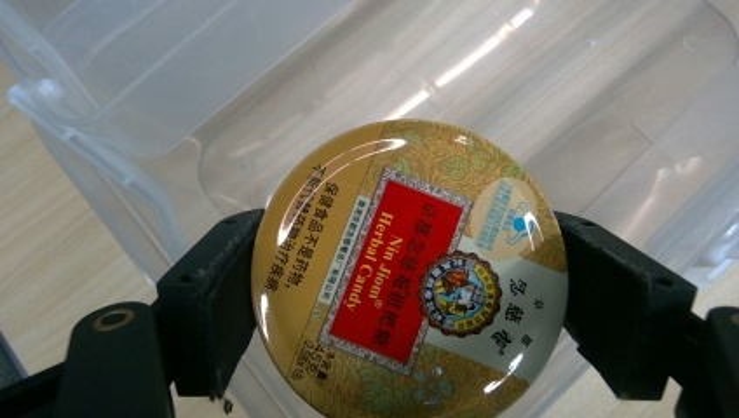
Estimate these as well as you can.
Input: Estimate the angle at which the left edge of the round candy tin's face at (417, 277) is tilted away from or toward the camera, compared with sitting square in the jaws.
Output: 0°
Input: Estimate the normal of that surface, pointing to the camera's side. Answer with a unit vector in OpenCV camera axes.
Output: x=0.00, y=-0.10, z=-1.00
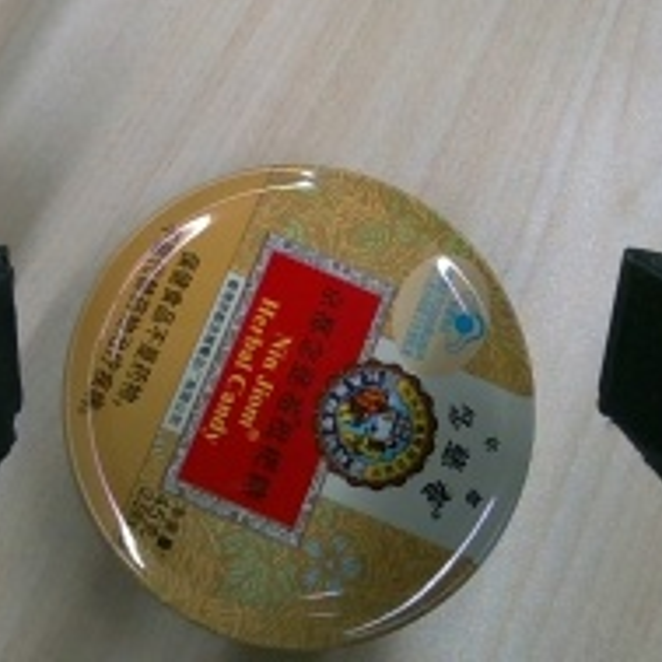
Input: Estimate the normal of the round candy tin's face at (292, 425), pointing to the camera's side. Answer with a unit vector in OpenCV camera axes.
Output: x=0.19, y=-0.10, z=-0.98
